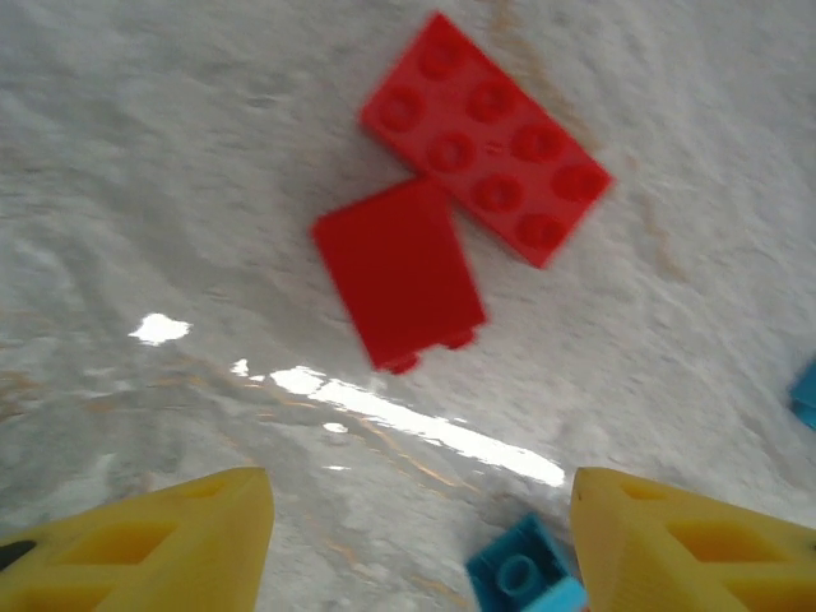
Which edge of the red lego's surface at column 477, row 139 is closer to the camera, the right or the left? the left edge
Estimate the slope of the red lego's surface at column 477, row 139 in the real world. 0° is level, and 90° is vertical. 1°
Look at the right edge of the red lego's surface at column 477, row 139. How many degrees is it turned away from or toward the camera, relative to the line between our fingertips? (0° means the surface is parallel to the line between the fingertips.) 10° away from the camera
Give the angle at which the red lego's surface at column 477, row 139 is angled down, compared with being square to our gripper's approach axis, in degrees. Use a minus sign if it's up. -11
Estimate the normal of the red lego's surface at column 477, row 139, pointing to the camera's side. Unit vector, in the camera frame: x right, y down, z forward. x=0.14, y=0.25, z=-0.96
